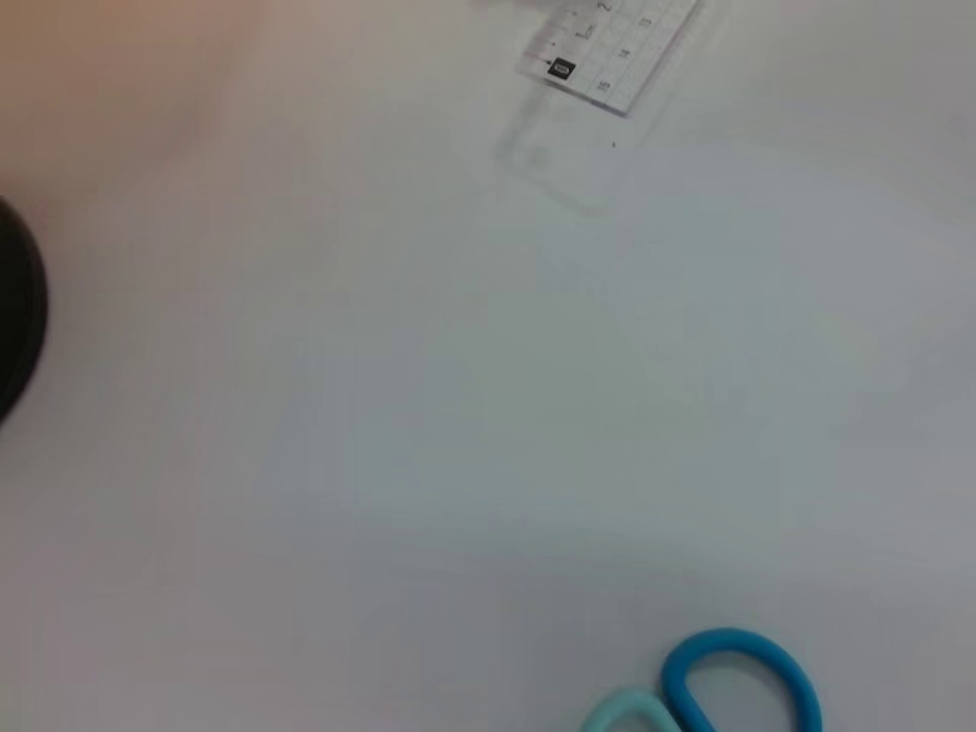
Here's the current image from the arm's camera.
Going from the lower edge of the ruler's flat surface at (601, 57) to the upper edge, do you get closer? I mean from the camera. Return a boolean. False
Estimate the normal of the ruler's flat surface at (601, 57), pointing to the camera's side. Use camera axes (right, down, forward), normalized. [-0.02, -0.24, -0.97]
